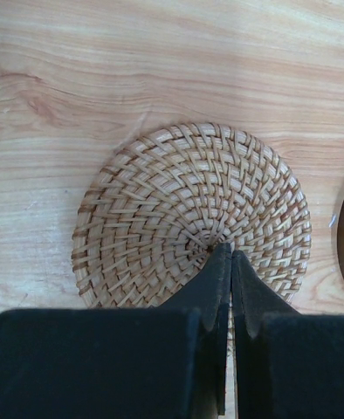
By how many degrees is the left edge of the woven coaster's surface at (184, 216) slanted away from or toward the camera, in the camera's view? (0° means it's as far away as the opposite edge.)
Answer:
11° toward
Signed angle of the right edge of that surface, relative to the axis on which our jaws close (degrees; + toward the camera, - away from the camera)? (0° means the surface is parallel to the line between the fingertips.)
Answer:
-19
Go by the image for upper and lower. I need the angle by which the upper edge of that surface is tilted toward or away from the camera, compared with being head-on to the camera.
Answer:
7° toward
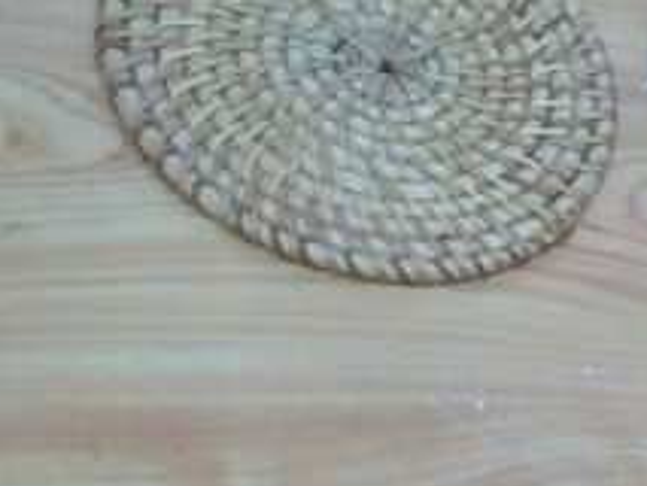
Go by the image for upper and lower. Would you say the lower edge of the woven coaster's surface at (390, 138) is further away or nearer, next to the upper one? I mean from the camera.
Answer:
nearer
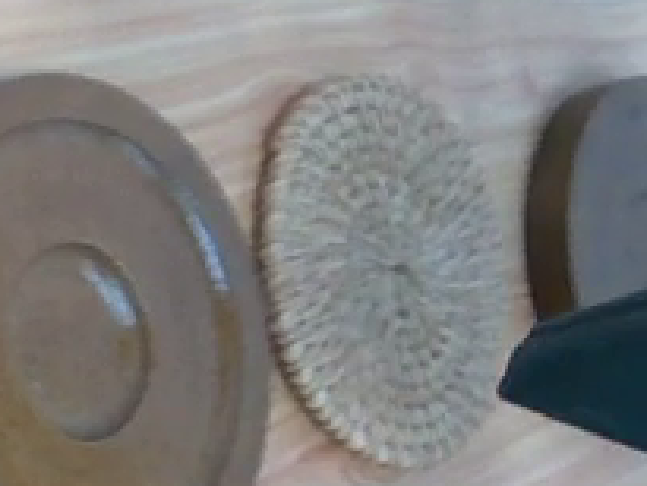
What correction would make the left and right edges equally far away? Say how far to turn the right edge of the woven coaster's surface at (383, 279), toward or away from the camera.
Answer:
turn it 58° toward the camera
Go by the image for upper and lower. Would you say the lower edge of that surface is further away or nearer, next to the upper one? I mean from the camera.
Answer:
nearer
